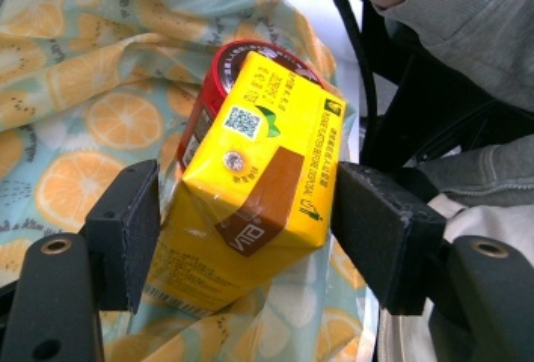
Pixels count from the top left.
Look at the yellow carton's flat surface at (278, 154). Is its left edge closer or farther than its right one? closer
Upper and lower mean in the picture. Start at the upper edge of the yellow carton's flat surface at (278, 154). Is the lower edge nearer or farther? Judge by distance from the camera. nearer
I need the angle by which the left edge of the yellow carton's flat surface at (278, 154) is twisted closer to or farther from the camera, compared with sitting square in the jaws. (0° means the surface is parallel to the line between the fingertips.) closer by 20°
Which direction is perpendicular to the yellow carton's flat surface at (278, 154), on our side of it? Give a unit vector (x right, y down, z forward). x=0.46, y=-0.48, z=-0.75
